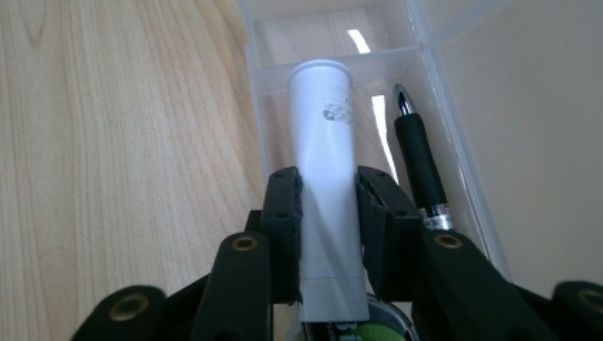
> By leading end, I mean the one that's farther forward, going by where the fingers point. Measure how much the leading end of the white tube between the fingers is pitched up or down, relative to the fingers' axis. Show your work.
Ends: upper (323, 59); lower (334, 321)
Axis, lower to upper (right, down, forward): [-0.02, -0.97, 0.24]
Fingers: [-0.01, -0.31, 0.95]
Result: up by 58 degrees
